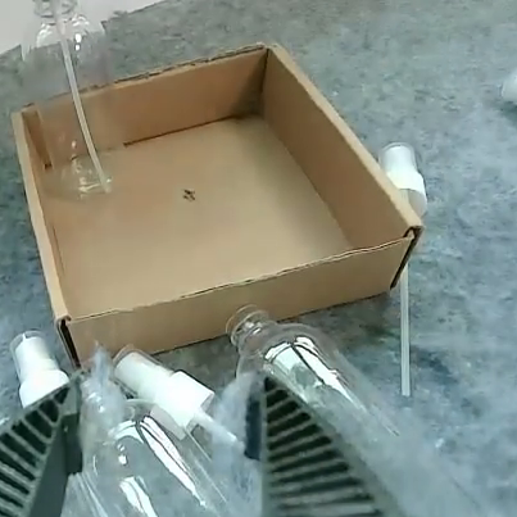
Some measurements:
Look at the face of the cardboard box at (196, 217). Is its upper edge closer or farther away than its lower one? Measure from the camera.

farther away

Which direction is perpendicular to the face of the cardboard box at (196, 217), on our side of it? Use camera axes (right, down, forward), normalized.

[0.06, -0.64, -0.76]

